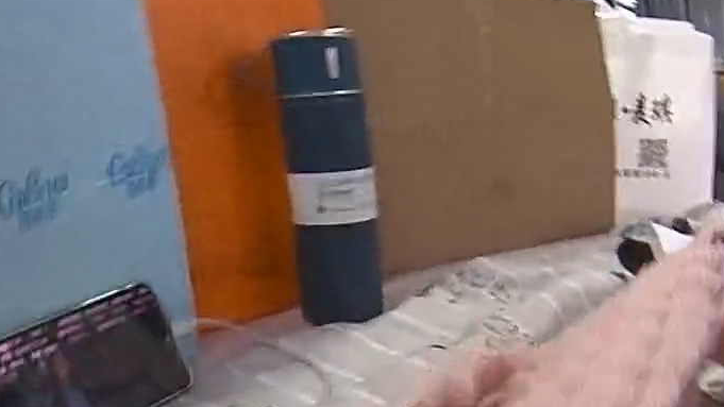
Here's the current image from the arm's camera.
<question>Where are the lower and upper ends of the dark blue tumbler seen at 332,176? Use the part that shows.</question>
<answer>348,323 and 311,31</answer>
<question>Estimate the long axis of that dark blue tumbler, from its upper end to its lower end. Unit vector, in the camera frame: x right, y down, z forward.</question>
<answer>[0.09, 0.98, 0.15]</answer>
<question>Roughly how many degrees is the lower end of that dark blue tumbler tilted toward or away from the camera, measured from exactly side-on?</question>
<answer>away from the camera by 7 degrees</answer>
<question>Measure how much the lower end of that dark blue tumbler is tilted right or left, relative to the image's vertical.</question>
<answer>right by 7 degrees</answer>
